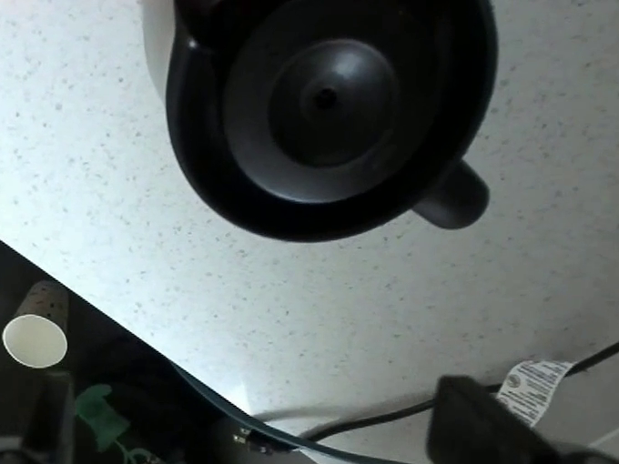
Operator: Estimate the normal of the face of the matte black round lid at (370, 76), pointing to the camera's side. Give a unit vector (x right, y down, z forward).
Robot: [0.20, 0.49, -0.85]
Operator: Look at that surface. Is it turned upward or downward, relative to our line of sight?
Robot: Down.
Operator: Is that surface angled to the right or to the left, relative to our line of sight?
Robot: Right.
